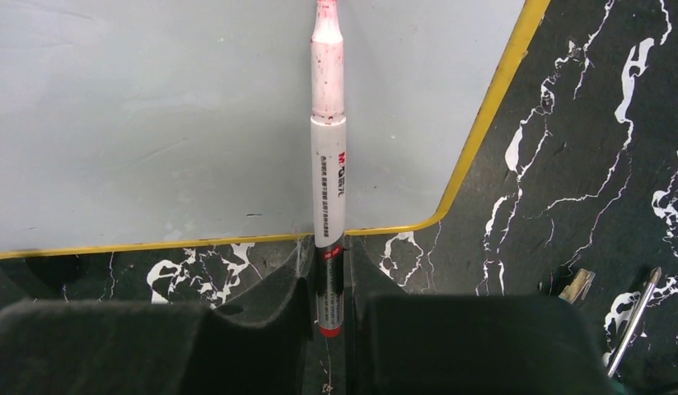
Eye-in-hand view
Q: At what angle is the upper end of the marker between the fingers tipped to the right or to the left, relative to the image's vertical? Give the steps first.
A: Ends: upper [325, 0]; lower [332, 336]
Result: to the left by 1°
